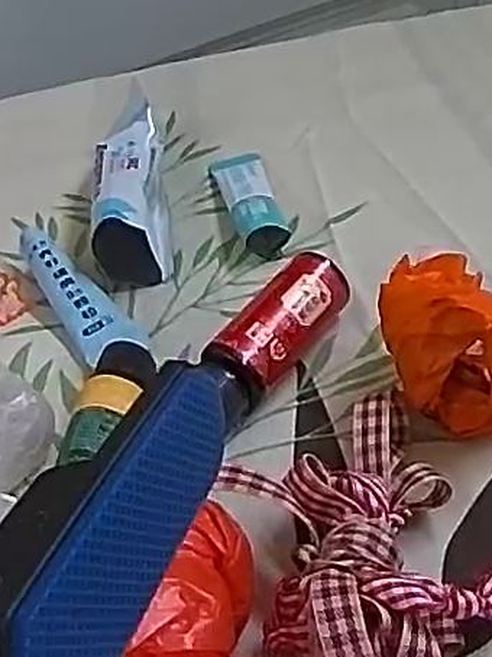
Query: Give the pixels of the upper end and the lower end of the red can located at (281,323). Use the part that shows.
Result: (335,264) and (228,383)
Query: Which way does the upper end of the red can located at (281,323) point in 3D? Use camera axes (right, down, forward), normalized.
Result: [0.59, -0.62, 0.51]
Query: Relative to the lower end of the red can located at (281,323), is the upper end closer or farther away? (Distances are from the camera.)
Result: farther away
